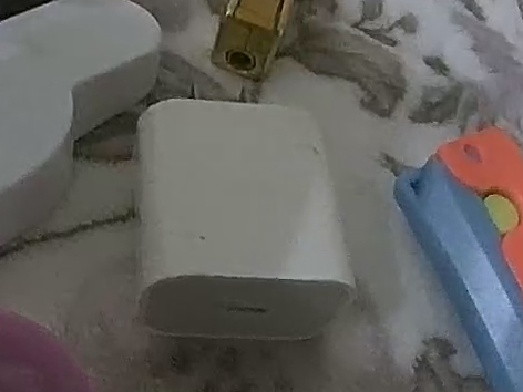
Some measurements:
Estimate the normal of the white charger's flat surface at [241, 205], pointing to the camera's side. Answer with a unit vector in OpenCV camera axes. (0.23, -0.57, -0.79)
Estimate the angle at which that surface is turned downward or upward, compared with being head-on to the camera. up by 35 degrees
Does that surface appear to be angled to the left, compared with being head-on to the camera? no
